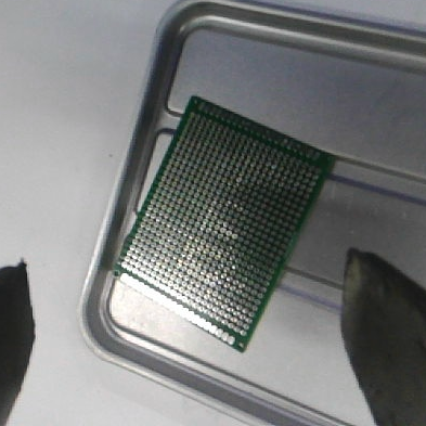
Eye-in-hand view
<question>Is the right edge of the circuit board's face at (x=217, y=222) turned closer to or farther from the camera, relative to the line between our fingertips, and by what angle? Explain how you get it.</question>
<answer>Normal (right, down, forward): (-0.25, 0.03, -0.97)
Line between the fingertips: (1.00, -0.03, 0.05)
Result: Closer to the camera by 18°.</answer>
